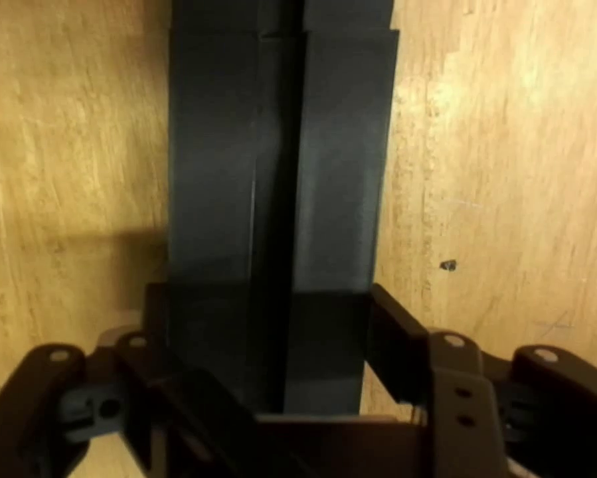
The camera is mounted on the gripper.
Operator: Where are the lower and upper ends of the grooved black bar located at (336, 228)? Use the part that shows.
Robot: (320, 418) and (353, 29)
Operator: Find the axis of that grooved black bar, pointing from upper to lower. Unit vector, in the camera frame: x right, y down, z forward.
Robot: (-0.06, 0.97, 0.24)
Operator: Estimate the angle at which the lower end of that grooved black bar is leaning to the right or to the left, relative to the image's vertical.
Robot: 5 degrees left
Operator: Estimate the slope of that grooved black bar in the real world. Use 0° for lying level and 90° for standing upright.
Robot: 2 degrees
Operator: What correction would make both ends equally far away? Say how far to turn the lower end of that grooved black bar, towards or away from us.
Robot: turn it 14 degrees towards us
